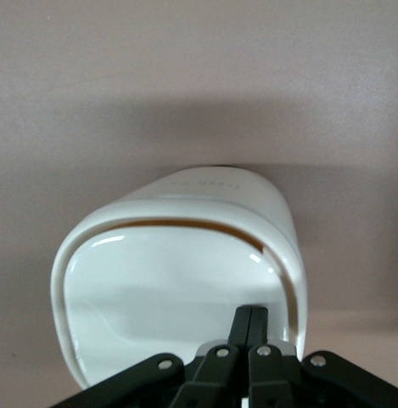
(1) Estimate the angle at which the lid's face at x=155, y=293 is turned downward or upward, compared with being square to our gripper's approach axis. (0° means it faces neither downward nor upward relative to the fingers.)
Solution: down by 8°
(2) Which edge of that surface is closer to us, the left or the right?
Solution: right
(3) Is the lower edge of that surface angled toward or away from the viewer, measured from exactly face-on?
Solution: away
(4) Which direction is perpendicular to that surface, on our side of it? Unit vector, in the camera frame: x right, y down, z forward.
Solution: (-0.26, 0.26, -0.93)
